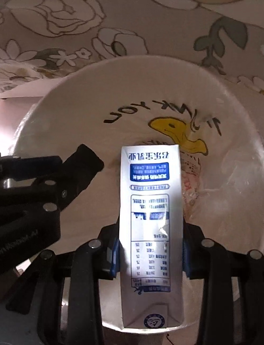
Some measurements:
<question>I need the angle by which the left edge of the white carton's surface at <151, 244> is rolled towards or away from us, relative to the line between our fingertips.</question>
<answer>Away by 2 deg.</answer>
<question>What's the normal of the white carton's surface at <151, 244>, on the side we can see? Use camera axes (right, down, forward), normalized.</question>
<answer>[-0.14, -0.34, -0.93]</answer>
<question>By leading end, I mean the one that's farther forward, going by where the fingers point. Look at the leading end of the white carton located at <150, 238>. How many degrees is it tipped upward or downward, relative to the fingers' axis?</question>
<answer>Up by 56 deg.</answer>
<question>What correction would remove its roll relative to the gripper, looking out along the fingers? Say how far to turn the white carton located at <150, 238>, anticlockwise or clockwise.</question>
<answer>Turn it clockwise by 2 deg.</answer>
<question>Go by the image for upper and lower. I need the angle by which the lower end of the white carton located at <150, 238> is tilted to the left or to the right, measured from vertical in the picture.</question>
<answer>Right by 1 deg.</answer>
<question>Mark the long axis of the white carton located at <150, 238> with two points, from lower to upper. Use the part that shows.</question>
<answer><153, 328> and <148, 145></answer>
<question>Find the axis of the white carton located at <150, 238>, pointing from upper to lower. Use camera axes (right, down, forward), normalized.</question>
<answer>[-0.01, 0.94, -0.34]</answer>
